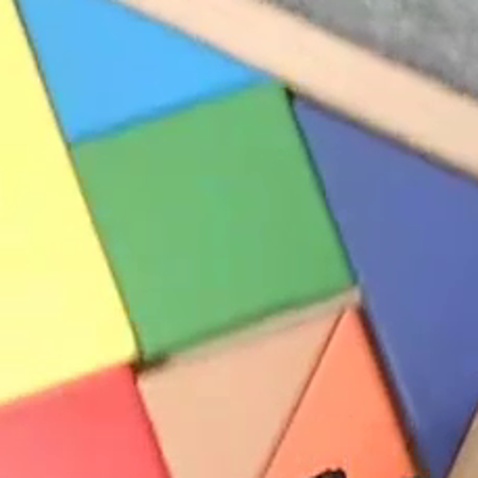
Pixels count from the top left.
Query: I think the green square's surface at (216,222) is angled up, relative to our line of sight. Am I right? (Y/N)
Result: Y
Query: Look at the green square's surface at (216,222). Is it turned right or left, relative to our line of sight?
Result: left
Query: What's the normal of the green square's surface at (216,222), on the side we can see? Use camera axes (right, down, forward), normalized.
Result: x=-0.14, y=-0.19, z=-0.97
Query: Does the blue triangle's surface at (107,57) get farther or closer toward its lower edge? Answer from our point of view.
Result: closer
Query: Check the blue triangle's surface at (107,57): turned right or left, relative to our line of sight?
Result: left
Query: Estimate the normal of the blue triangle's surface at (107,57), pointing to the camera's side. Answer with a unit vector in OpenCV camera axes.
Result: x=-0.12, y=-0.20, z=-0.97
